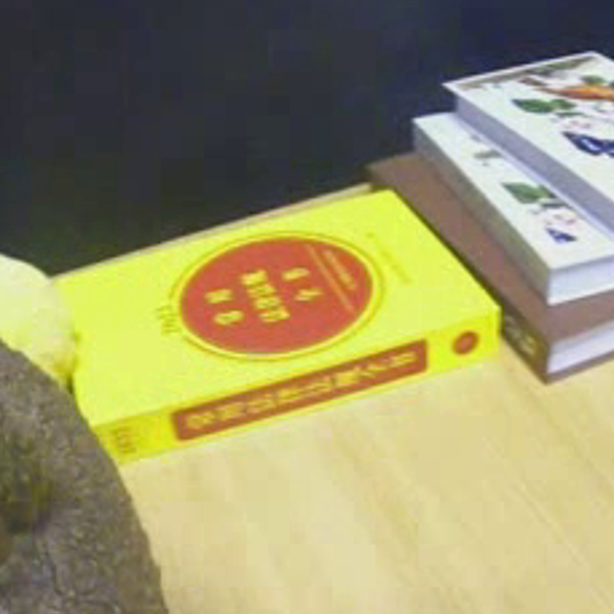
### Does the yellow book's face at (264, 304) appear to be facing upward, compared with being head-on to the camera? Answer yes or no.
Yes.

